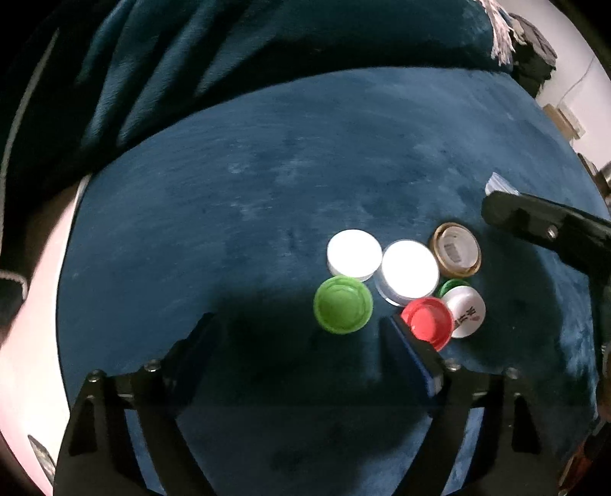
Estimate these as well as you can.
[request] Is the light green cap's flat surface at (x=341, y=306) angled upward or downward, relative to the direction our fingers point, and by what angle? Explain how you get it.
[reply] Normal (right, down, forward): [-0.03, -0.37, -0.93]
Fingers: [-0.02, -0.24, 0.97]
Result: 36° upward
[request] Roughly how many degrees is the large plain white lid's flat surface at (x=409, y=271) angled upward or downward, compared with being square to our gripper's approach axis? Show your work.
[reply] Normal (right, down, forward): [0.01, -0.45, -0.89]
Fingers: [-0.02, -0.24, 0.97]
Result: 41° upward
